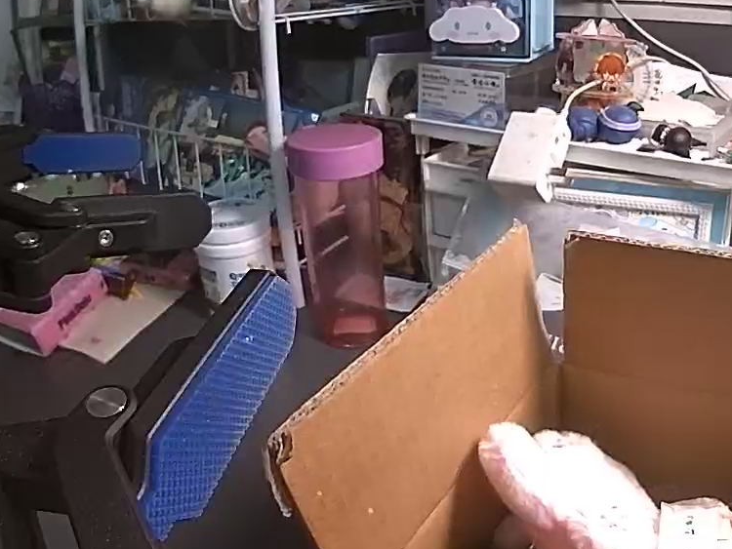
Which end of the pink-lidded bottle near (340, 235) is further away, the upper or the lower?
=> Lower.
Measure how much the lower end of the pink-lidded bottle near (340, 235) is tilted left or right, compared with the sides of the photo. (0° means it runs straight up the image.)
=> 5° right.
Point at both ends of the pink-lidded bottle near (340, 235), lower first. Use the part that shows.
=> (353, 347) and (331, 123)
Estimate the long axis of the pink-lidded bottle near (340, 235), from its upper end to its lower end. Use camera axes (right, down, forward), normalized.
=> x=0.07, y=0.85, z=0.52
